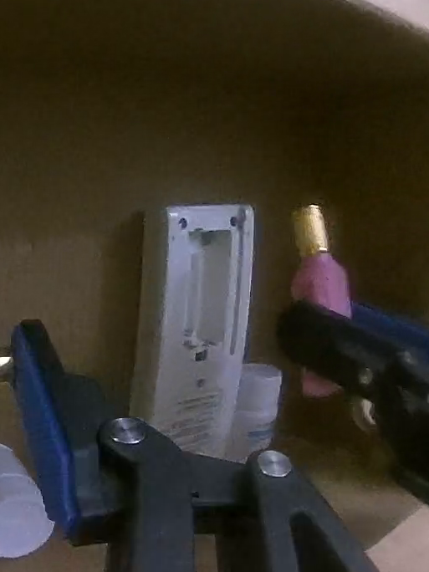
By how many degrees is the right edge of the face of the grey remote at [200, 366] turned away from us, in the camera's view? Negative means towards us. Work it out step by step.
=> Normal (right, down, forward): [0.61, 0.14, -0.78]
Result: 37
